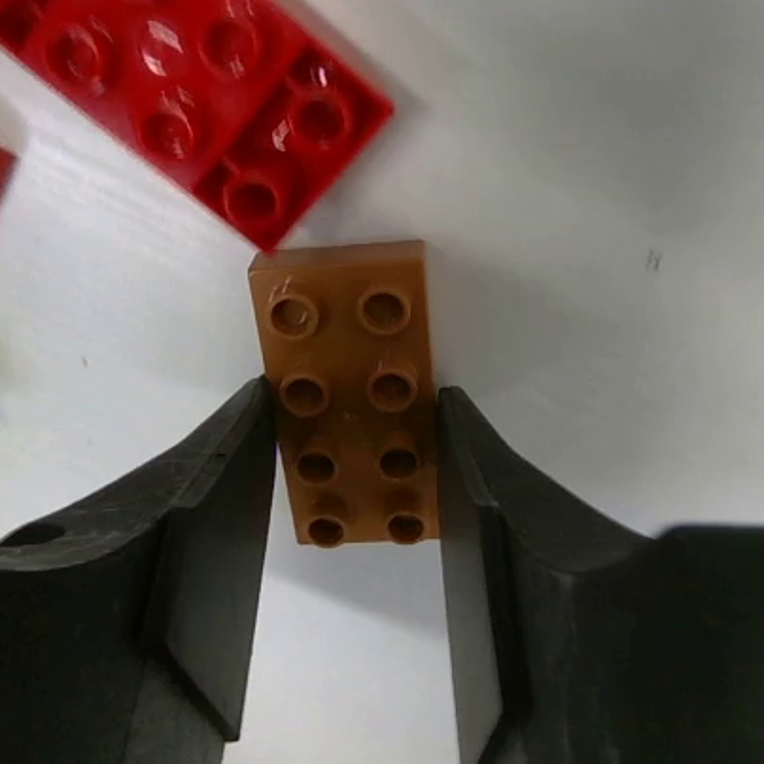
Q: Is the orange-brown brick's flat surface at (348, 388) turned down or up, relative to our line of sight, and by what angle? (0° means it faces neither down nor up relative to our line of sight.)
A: 33° down
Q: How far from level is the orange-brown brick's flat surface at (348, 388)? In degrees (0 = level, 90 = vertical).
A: 0°
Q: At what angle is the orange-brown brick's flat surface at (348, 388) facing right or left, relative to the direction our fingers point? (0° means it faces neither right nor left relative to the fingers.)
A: 2° left
